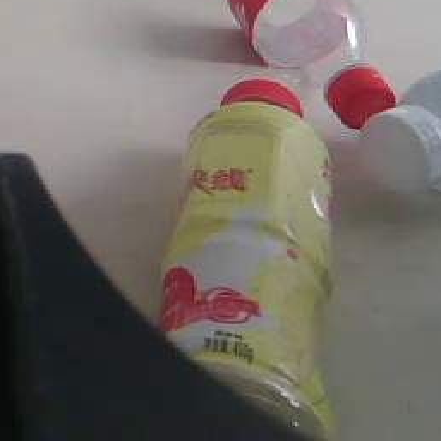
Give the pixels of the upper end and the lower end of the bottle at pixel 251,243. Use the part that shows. 261,79 and 240,424
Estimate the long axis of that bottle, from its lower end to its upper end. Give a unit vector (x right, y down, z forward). x=0.10, y=-0.66, z=0.74
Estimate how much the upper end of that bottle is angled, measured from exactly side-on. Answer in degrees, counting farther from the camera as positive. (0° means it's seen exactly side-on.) 49
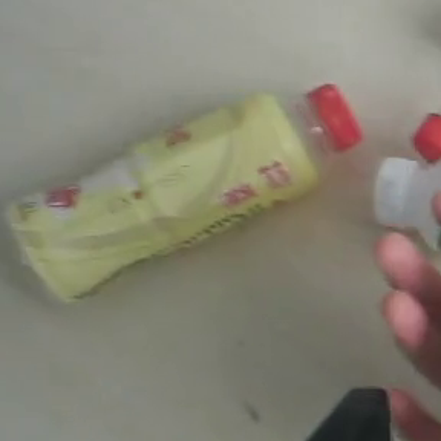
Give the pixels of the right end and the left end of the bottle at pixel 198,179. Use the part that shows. 350,108 and 25,261
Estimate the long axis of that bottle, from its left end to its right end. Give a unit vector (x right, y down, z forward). x=0.88, y=-0.46, z=-0.09
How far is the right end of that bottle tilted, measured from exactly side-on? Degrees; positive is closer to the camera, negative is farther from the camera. 5
